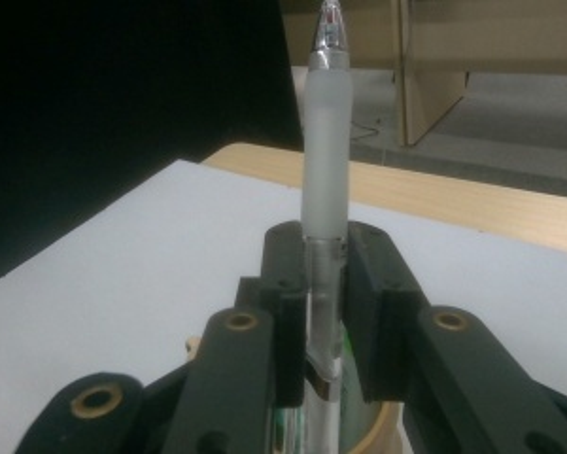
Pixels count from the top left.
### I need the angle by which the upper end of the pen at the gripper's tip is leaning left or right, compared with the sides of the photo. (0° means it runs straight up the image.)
Right by 1°.

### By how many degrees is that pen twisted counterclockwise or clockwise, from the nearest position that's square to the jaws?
0°.

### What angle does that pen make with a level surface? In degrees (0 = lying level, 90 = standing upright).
58°.

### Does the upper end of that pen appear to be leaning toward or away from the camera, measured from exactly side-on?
Toward.

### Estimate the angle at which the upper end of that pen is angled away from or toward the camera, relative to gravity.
Away by 30°.

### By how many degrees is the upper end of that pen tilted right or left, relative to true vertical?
Right by 14°.

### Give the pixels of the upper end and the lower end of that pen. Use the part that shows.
(329, 0) and (321, 453)

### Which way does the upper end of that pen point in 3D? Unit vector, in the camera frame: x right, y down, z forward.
(0.01, -0.99, -0.13)

